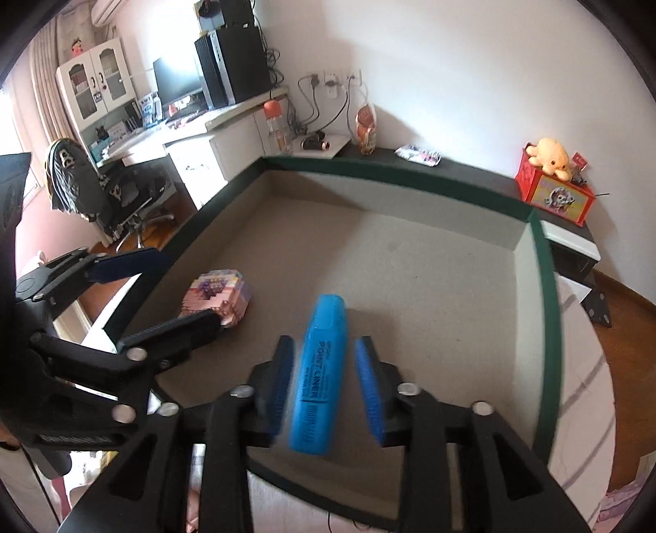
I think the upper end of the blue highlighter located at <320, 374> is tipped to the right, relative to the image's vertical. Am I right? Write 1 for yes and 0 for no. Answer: 1
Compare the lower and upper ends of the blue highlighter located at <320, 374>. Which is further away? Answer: upper
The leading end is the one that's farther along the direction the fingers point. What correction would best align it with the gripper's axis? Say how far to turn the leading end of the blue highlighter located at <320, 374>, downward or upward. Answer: turn it 38° down
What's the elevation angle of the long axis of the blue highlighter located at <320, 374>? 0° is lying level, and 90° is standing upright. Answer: 1°
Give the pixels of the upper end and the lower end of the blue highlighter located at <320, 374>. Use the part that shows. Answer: <333, 294> and <306, 453>
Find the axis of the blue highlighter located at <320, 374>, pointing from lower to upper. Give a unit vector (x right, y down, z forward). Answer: x=0.14, y=-0.75, z=0.65
